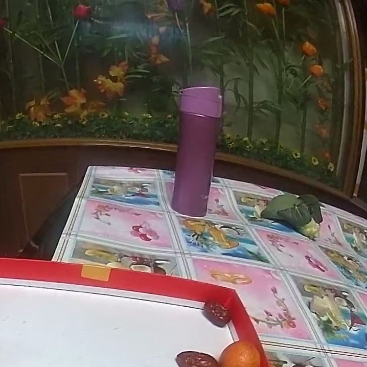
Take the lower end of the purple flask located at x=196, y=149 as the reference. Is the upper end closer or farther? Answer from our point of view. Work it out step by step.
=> Ends: upper x=200, y=83; lower x=187, y=216
Axis, lower to upper (right, down, forward): (0.16, -0.96, -0.25)
Result: Closer.
